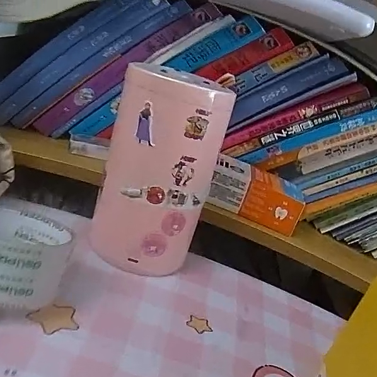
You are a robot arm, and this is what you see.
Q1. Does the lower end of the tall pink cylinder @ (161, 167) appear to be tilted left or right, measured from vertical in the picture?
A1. left

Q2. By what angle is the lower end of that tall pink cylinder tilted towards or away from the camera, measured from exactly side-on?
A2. away from the camera by 17°

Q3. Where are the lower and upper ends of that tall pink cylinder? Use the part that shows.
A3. (129, 272) and (191, 62)

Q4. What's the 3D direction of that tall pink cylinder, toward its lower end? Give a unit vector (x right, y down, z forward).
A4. (-0.32, 0.90, 0.31)

